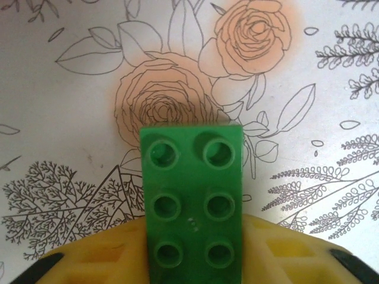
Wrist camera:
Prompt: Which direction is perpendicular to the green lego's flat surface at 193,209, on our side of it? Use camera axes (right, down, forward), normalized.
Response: x=-0.05, y=0.15, z=-0.99

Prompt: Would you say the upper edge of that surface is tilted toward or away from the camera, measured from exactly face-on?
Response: toward

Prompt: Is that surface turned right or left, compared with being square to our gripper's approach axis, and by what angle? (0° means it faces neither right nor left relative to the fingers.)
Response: 2° left

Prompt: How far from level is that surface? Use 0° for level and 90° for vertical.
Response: 1°

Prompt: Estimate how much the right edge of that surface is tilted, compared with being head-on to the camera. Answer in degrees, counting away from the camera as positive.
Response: -2

